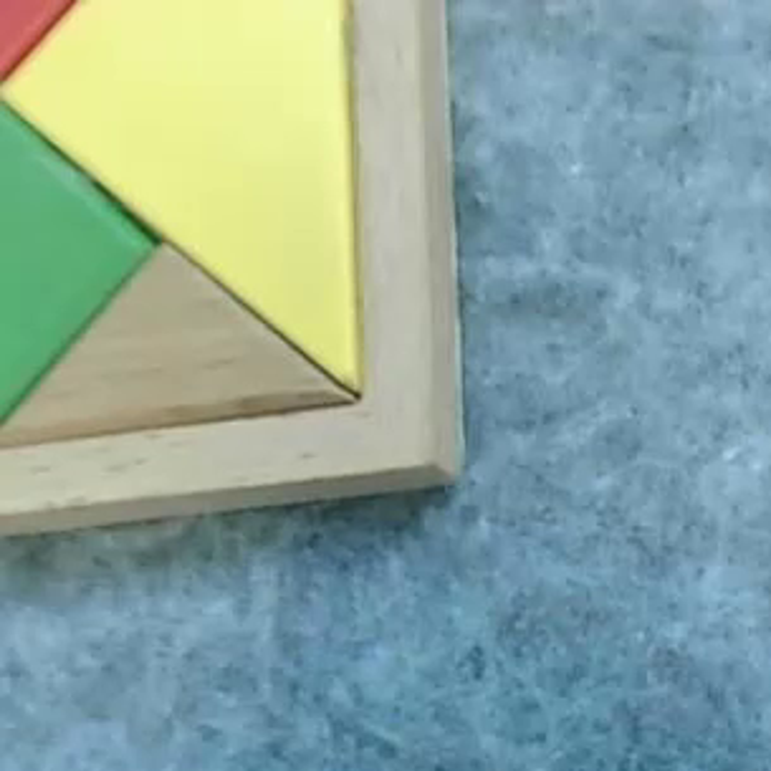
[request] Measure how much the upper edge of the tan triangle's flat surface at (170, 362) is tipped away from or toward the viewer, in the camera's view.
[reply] 21° away
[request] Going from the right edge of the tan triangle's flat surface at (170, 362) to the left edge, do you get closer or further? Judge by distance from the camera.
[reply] further
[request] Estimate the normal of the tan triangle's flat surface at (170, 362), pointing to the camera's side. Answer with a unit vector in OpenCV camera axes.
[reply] x=-0.43, y=-0.30, z=-0.85
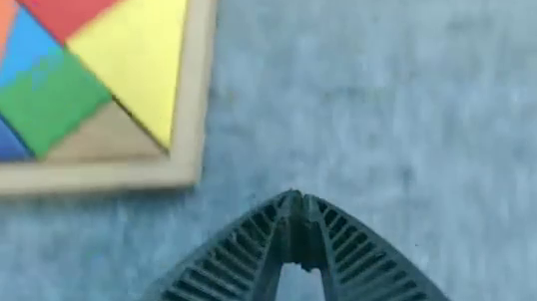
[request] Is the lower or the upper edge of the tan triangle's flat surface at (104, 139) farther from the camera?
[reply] upper
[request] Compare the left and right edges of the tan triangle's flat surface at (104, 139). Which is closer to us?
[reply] right
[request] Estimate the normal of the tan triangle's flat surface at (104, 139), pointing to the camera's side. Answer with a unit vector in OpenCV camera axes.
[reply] x=-0.16, y=-0.32, z=-0.93
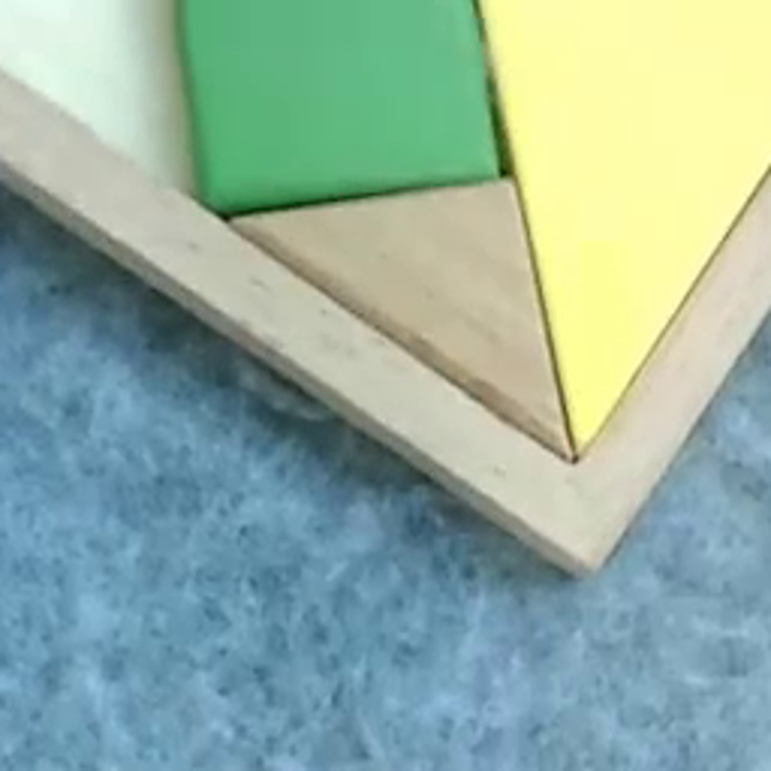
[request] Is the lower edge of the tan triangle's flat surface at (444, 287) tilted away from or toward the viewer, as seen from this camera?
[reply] toward
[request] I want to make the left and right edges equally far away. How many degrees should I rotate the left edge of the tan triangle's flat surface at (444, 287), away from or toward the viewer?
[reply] turn it 5° away from the viewer
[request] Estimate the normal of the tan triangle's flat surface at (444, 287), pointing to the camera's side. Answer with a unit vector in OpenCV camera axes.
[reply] x=0.04, y=-0.25, z=-0.97
